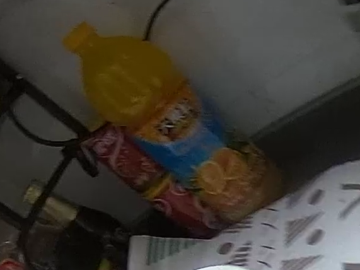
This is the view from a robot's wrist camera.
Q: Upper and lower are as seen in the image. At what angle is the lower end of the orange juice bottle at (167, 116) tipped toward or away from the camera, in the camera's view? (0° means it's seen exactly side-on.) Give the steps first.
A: Ends: lower (260, 212); upper (76, 25)
Axis, upper to lower (right, down, forward): (0.69, 0.71, 0.14)
Result: 6 degrees away from the camera
